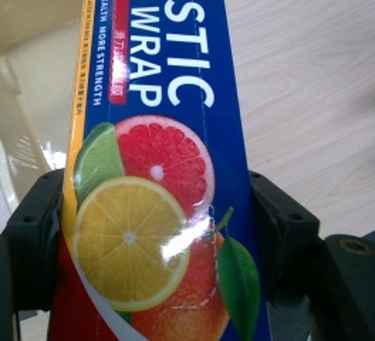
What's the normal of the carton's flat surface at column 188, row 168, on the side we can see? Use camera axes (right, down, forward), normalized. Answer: [0.23, -0.34, -0.91]
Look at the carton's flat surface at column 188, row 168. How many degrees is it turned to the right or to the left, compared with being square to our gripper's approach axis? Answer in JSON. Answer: {"direction": "right", "degrees": 2}
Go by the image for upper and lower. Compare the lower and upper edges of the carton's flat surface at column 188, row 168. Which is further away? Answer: Upper.
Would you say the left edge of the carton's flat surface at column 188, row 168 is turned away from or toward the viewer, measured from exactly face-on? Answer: Toward.
